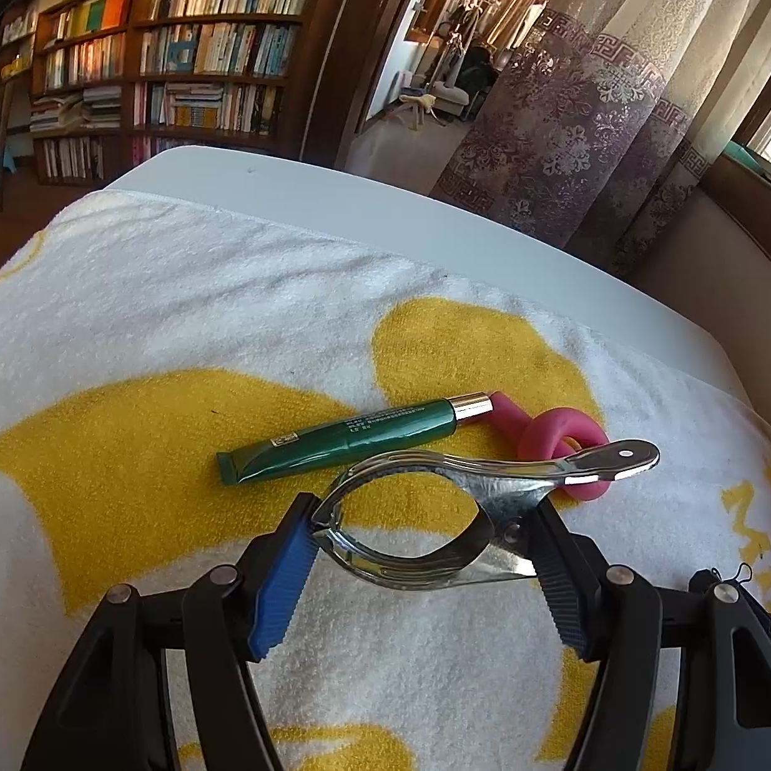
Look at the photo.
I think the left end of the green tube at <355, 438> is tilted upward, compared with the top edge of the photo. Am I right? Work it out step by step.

Ends: left <220, 473>; right <490, 402>
Result: no

